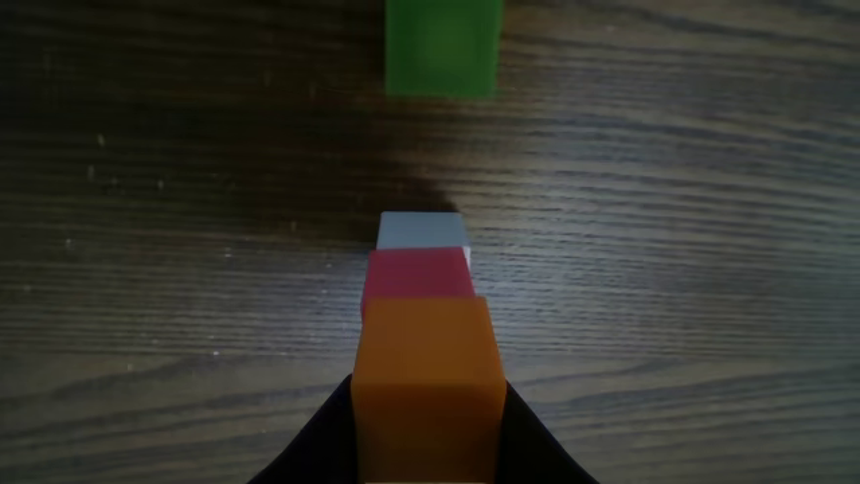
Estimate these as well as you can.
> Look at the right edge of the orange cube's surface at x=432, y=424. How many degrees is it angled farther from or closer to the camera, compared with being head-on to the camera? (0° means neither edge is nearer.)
closer to the camera by 1 deg
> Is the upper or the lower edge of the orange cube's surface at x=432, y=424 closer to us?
the upper edge
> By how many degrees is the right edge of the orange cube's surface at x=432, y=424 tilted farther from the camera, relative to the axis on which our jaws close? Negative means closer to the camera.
1
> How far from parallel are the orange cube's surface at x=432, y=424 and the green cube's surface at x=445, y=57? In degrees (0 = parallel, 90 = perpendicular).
7 deg
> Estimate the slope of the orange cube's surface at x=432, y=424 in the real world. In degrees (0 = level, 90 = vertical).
7 deg
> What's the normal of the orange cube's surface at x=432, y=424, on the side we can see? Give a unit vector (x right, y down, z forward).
x=-0.02, y=0.33, z=-0.94
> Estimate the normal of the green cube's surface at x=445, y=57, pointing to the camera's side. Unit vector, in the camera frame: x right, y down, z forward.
x=0.08, y=0.39, z=-0.92
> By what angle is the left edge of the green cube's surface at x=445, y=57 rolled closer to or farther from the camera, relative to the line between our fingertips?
closer to the camera by 7 deg
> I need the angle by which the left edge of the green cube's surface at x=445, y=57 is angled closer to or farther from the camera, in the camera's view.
closer to the camera by 7 deg
